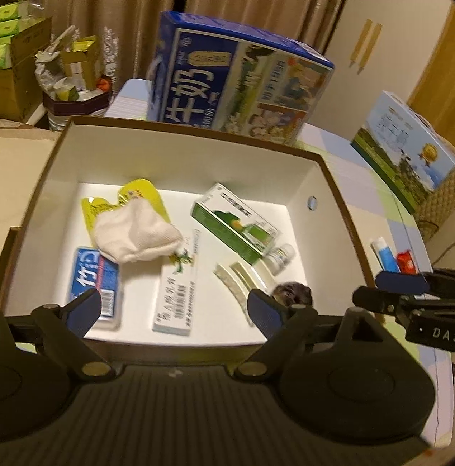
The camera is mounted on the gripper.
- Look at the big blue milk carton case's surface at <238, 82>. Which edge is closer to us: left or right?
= Left.
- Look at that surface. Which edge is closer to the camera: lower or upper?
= Upper.
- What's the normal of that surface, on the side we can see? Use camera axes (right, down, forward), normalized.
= x=0.28, y=0.84, z=-0.46
